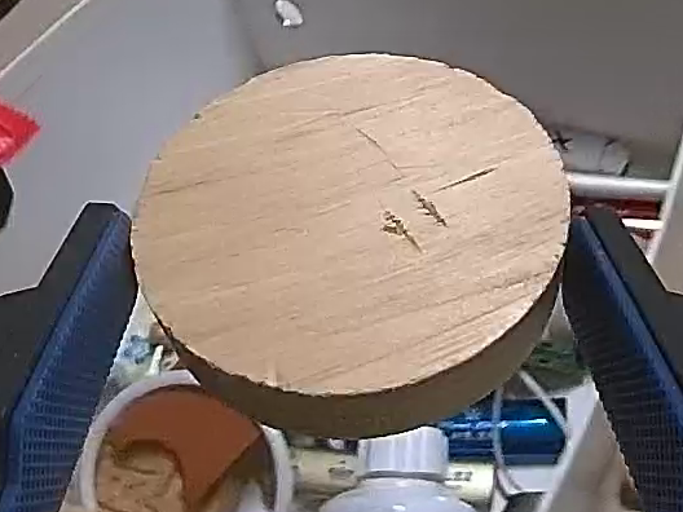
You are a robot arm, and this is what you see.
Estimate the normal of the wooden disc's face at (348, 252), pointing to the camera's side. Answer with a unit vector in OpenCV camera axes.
x=-0.10, y=-0.53, z=-0.84
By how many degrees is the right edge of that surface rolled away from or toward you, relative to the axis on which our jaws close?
6 degrees toward me
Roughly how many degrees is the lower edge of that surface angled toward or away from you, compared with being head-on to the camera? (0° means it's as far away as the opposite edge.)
32 degrees toward me
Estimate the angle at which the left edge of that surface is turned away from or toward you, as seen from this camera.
7 degrees away from me
